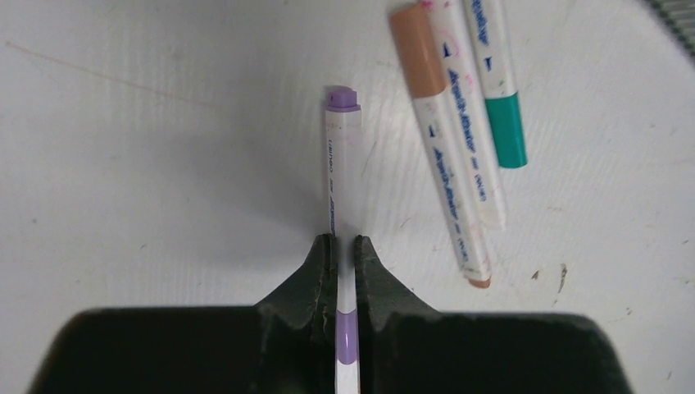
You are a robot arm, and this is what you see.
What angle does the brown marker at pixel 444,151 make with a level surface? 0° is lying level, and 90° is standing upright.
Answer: 0°.
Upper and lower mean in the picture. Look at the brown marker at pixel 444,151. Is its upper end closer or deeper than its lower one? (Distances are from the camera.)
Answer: Closer.
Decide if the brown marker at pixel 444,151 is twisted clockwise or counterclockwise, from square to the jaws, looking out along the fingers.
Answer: Counterclockwise.
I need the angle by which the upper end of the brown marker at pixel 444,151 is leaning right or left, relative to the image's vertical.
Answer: Left by 15°.
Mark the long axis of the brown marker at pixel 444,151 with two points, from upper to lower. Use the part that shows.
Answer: 406,7 and 479,289
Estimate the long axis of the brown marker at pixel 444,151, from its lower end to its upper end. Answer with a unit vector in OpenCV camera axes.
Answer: x=-0.34, y=-0.86, z=-0.37
